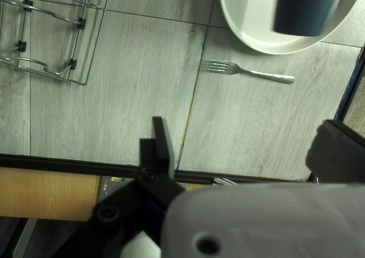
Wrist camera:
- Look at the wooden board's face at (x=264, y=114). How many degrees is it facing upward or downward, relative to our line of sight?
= 21 degrees downward.
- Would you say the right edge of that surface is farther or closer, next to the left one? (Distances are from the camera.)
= Farther.
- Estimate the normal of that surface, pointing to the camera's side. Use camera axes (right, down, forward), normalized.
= [0.22, 0.36, -0.91]
